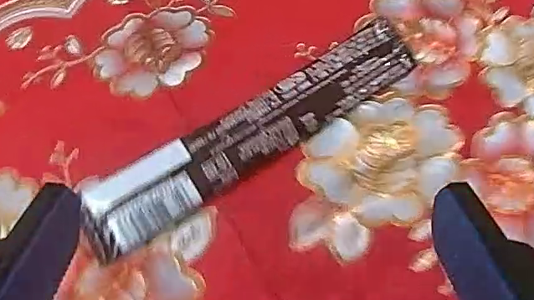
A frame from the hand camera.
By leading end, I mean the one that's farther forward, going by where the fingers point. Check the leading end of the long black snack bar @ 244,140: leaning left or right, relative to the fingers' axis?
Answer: Right.
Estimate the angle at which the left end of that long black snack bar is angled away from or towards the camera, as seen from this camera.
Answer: 15 degrees towards the camera.
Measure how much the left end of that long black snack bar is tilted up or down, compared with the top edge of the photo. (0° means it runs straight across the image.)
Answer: 31 degrees down.
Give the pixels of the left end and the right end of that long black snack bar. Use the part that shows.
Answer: 84,234 and 402,40
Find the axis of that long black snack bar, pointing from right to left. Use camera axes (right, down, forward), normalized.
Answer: [-0.82, 0.52, -0.25]
